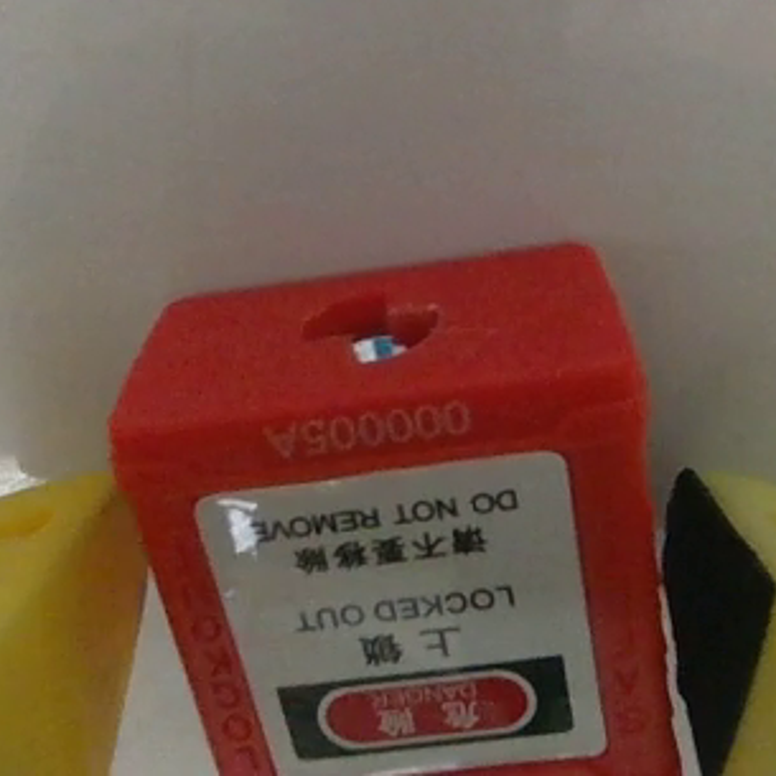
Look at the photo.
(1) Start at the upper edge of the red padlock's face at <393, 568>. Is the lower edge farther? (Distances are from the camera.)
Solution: Yes
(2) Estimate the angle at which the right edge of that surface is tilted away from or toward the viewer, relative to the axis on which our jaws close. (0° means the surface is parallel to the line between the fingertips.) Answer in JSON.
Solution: {"direction": "none", "degrees": 0}
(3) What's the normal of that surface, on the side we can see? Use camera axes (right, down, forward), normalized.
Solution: (-0.02, 0.54, -0.84)
